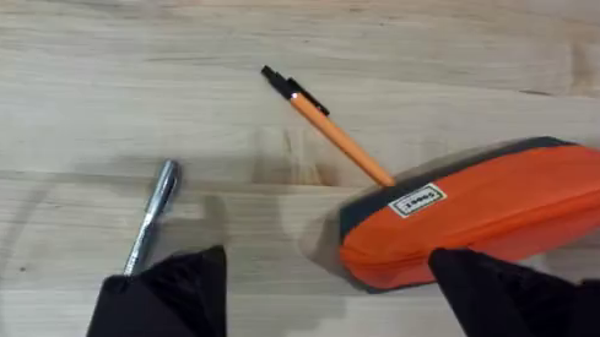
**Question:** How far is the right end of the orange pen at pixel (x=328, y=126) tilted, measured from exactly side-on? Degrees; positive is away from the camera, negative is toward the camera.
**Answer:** 7

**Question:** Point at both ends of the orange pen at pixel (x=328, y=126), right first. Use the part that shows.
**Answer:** (x=392, y=186) and (x=264, y=66)

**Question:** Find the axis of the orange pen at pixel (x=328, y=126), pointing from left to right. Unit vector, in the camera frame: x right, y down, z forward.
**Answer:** x=0.73, y=0.67, z=0.13

